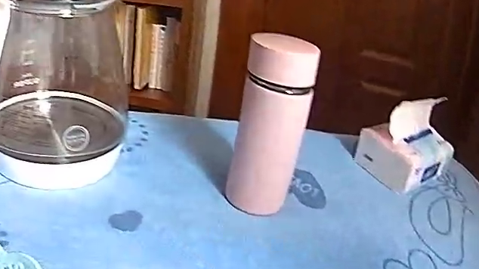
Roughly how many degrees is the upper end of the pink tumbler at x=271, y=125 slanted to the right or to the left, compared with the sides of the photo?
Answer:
12 degrees to the right
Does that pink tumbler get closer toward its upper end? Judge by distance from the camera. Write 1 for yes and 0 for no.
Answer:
1
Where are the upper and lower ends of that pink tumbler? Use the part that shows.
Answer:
x=287, y=36 and x=249, y=213
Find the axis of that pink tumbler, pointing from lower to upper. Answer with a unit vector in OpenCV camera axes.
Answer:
[0.19, -0.89, -0.42]
